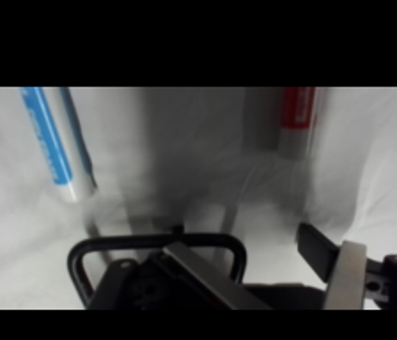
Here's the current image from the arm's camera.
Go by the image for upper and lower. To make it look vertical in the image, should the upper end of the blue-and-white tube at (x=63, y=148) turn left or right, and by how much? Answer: Turn it right by 19 deg
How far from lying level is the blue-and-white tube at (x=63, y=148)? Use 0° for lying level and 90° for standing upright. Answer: 4 deg
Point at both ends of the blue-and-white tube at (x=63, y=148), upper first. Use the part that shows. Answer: (x=41, y=86) and (x=81, y=200)
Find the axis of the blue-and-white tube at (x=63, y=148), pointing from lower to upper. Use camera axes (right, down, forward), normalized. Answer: (-0.09, -0.96, -0.27)
